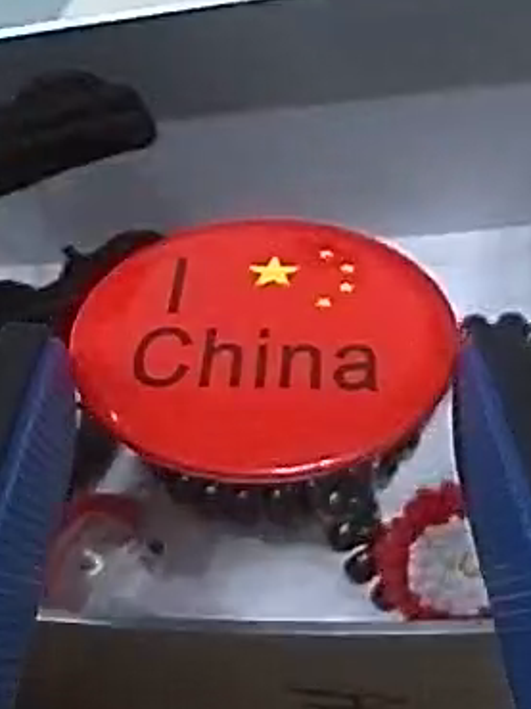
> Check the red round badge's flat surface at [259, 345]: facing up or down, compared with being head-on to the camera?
Up
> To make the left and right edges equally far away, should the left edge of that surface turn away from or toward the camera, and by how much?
0 degrees
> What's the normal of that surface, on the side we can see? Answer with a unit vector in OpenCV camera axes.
(0.01, -0.50, -0.87)
